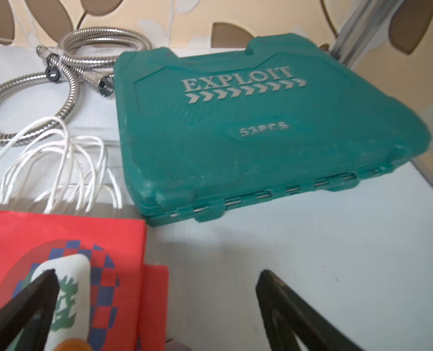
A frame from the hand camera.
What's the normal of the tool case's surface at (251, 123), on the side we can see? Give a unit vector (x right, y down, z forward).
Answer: x=0.24, y=-0.54, z=-0.80
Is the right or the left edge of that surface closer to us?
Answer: left
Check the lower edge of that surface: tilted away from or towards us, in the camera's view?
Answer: towards
